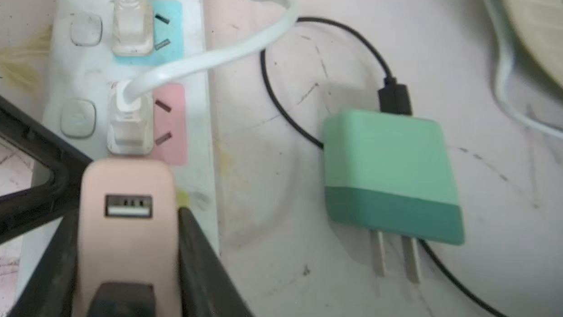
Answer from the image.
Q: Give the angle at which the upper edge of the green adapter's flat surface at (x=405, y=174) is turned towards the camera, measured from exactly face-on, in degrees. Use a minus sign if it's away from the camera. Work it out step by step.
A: Normal (right, down, forward): [0.36, -0.10, -0.93]
Result: -7
